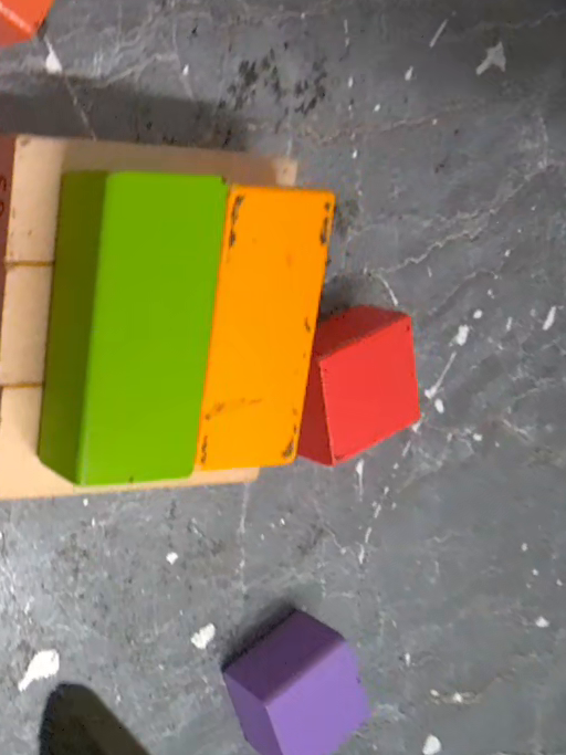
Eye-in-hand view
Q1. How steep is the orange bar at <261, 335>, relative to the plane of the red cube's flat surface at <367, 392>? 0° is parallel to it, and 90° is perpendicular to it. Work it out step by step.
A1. Ends: upper <280, 187>; lower <243, 480>
Axis, lower to upper (right, down, forward): x=0.14, y=-0.97, z=-0.20
Other normal: x=0.73, y=0.22, z=-0.65
Result: 1°

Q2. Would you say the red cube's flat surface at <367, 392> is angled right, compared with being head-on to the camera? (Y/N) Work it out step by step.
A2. Normal (right, down, forward): x=0.73, y=0.22, z=-0.65
Result: Y

